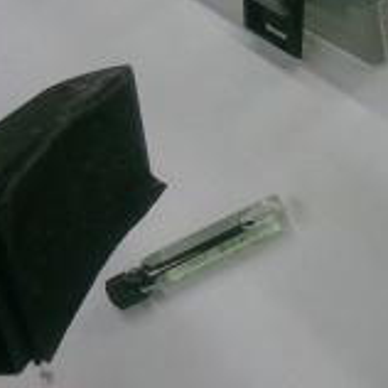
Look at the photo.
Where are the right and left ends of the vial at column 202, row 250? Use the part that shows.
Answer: column 285, row 208 and column 109, row 298
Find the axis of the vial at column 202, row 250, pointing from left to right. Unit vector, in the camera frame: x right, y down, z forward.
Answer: x=0.88, y=-0.43, z=-0.18
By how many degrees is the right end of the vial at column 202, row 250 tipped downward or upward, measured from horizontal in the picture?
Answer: up by 27°
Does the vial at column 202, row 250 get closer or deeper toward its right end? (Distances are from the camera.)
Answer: closer
